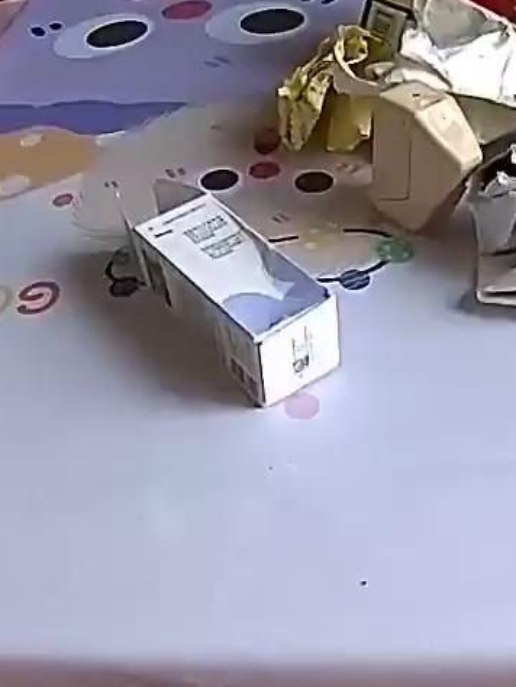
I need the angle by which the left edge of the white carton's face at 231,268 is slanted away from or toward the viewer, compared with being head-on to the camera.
Away by 5 degrees
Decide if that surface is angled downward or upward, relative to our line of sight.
Up
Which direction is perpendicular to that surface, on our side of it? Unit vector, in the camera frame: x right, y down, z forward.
(-0.04, -0.74, -0.68)
